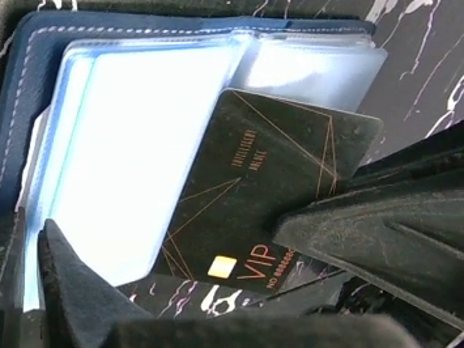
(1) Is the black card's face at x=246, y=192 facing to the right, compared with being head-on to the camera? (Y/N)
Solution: Y
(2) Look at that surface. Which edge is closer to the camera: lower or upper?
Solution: Upper.
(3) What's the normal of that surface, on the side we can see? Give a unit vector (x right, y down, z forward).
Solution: x=0.27, y=0.53, z=-0.80
